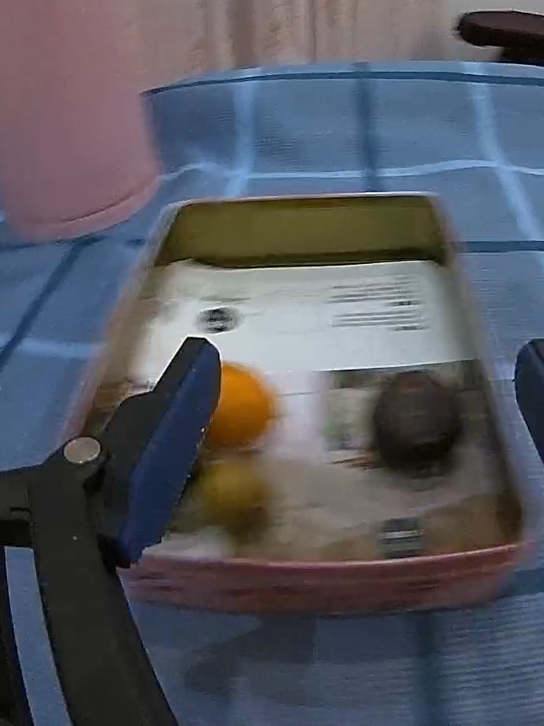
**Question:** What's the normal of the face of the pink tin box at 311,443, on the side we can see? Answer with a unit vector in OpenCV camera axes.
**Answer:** x=-0.11, y=-0.68, z=-0.72

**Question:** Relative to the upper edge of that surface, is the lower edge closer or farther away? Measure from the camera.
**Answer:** closer

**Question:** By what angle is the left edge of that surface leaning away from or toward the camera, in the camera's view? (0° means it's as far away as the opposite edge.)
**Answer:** away by 5 degrees

